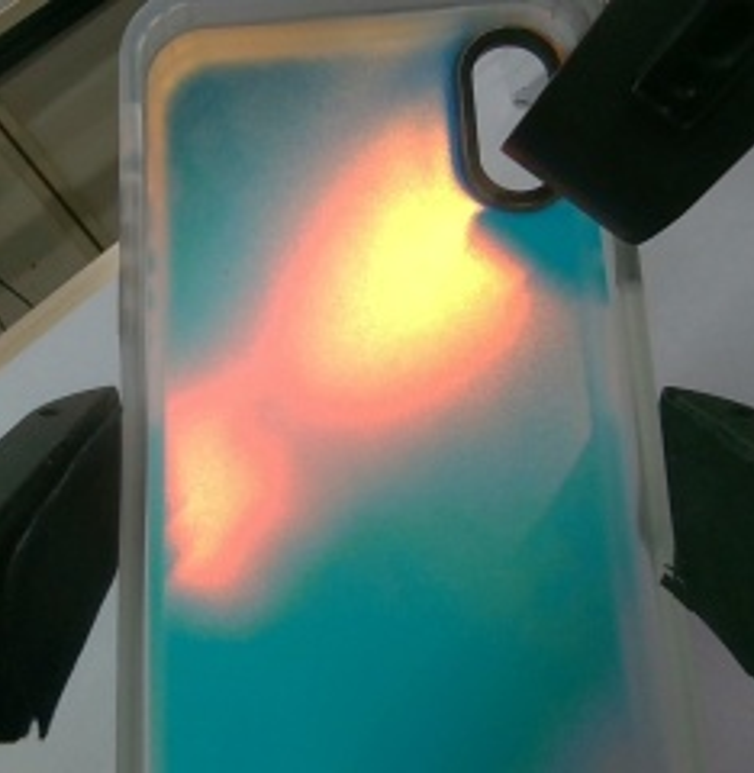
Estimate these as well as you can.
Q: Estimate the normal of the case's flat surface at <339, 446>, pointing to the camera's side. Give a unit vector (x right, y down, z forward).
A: x=0.06, y=-0.17, z=-0.98
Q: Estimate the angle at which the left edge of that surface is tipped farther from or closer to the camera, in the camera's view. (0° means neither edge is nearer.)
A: closer to the camera by 1 deg
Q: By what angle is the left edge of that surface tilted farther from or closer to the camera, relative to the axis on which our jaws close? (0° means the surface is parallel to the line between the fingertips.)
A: farther from the camera by 1 deg
